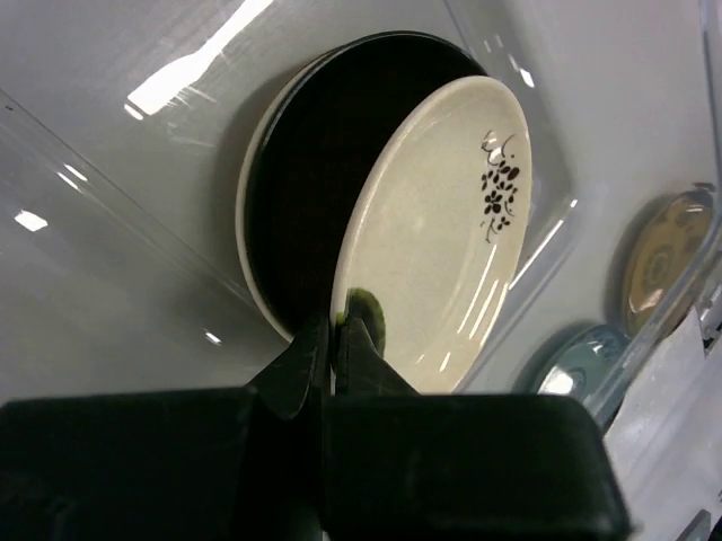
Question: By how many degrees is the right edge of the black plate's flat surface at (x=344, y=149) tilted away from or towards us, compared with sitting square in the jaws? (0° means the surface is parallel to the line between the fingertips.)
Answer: away by 18 degrees

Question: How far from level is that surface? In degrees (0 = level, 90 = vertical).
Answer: 17 degrees

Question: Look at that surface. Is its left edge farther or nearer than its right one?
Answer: nearer

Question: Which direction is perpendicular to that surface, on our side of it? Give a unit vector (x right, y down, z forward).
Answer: x=0.30, y=0.11, z=-0.95

